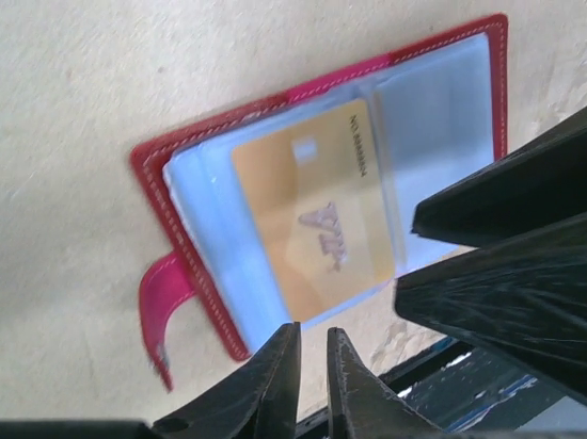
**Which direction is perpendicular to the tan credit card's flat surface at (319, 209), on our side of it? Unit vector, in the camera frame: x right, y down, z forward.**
[0.46, 0.35, -0.82]

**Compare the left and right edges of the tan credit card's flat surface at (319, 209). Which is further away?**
right

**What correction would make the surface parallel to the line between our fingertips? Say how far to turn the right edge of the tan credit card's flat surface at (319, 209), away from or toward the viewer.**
turn it toward the viewer by 32°

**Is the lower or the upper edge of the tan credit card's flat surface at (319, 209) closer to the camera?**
upper

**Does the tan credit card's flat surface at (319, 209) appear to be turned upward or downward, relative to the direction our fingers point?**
up

